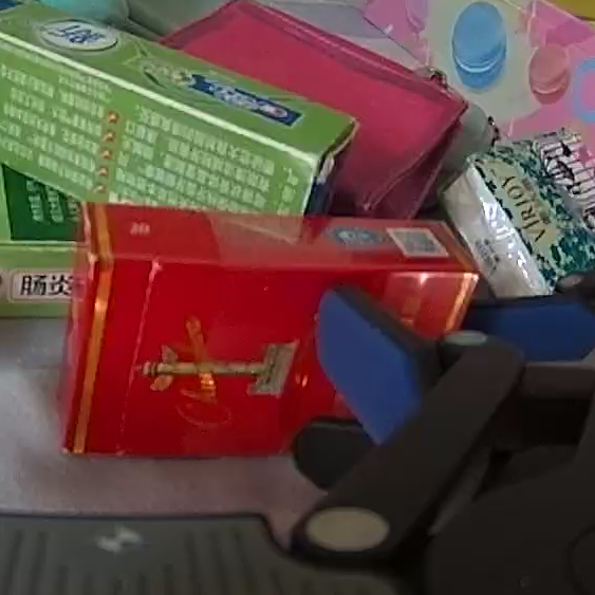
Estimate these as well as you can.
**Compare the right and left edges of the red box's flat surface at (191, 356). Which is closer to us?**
left

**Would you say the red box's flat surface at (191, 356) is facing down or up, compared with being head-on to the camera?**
down

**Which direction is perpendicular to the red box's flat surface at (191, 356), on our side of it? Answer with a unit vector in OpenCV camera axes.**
(0.27, 0.63, -0.73)

